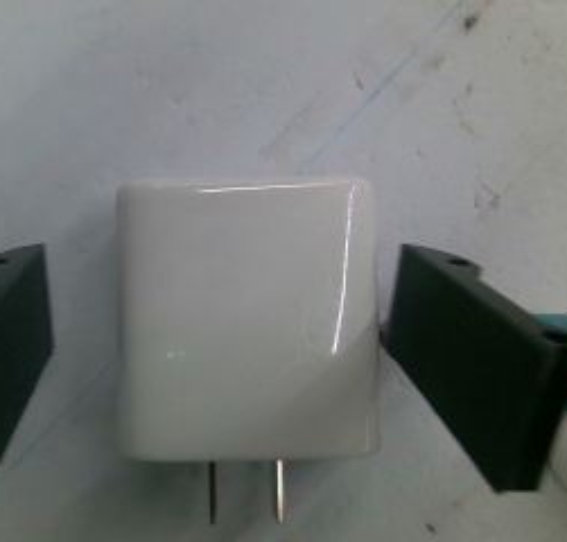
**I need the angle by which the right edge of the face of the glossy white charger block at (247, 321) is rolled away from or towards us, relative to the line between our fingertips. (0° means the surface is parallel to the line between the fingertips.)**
0°

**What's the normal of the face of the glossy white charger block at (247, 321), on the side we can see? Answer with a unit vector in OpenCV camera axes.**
(0.21, -0.03, -0.98)

